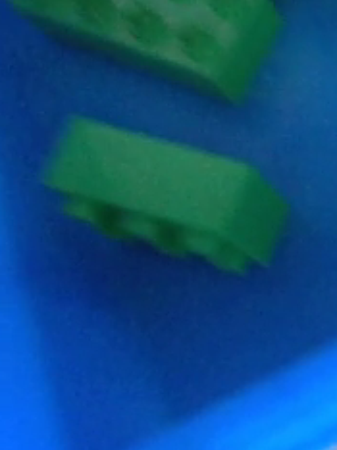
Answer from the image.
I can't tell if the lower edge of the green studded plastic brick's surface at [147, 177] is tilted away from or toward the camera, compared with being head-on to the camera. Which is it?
Toward the camera

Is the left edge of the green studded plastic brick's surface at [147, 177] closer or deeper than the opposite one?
Deeper

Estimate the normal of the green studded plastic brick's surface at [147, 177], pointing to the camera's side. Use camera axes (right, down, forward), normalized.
x=-0.36, y=-0.26, z=-0.89

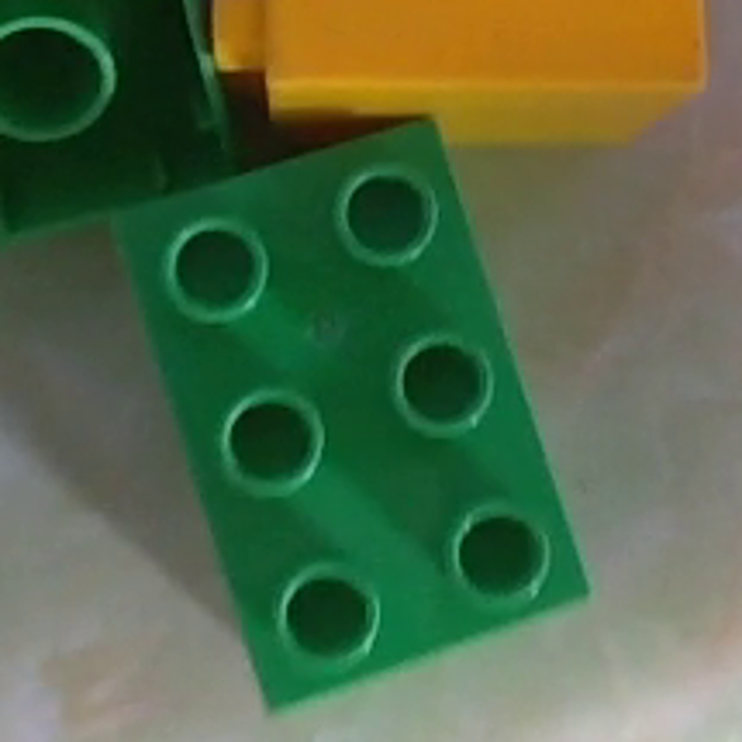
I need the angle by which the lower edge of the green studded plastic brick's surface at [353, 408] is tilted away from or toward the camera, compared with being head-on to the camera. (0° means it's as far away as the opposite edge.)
3 deg away from the camera

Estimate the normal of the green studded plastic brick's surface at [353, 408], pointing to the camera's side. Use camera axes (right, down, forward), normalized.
x=0.03, y=0.02, z=-1.00

